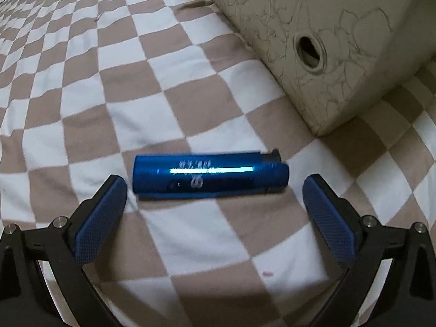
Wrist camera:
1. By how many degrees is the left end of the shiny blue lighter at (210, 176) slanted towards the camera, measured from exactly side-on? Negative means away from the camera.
1
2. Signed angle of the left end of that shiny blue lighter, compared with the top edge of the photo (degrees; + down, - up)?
3
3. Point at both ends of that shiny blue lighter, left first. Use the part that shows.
(132, 178) and (288, 169)
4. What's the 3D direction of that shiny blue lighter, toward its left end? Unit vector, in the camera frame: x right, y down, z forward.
[-1.00, 0.06, -0.06]
